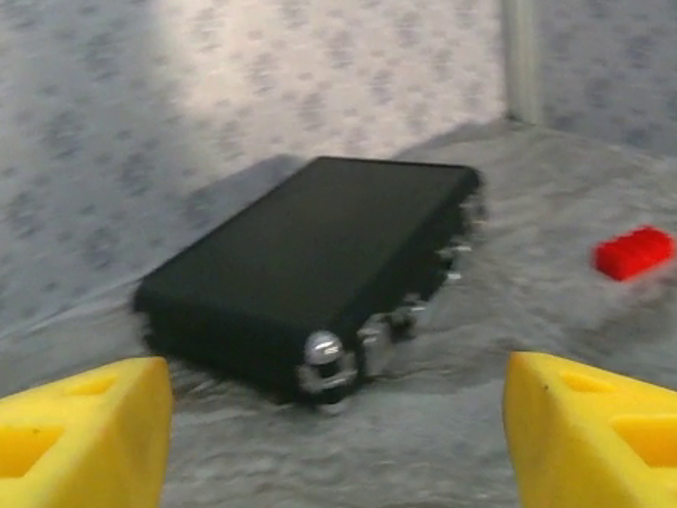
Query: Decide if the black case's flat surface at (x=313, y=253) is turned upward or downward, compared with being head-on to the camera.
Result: Up
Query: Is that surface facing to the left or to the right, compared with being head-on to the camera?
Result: Left
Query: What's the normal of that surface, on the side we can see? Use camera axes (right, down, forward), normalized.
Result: (-0.15, -0.85, -0.50)
